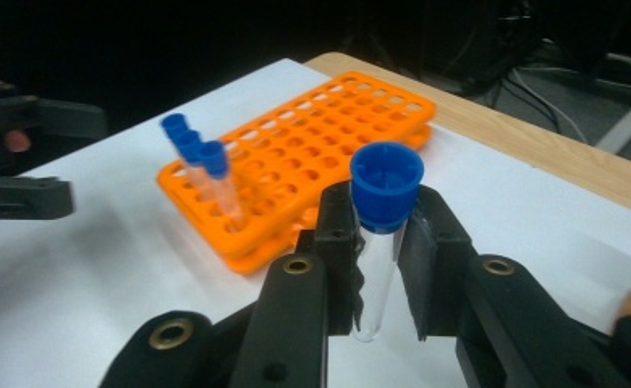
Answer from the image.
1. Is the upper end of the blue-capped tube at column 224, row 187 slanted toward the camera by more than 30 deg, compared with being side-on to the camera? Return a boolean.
True
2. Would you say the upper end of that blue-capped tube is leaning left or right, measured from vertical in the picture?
Left.
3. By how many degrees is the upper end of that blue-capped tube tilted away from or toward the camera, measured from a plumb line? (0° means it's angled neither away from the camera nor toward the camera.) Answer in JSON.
{"direction": "toward", "degrees": 6}
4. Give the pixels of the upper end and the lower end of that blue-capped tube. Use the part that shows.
column 208, row 142 and column 239, row 230
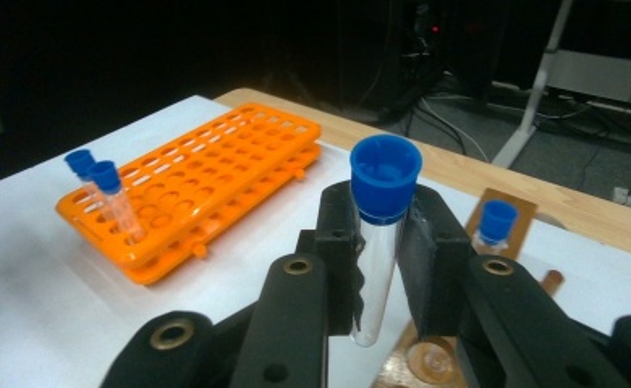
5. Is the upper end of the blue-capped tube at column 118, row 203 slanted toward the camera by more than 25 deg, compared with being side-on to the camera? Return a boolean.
True
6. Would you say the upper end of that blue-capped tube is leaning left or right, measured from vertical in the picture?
Left.
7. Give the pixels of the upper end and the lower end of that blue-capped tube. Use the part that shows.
column 98, row 162 and column 137, row 242
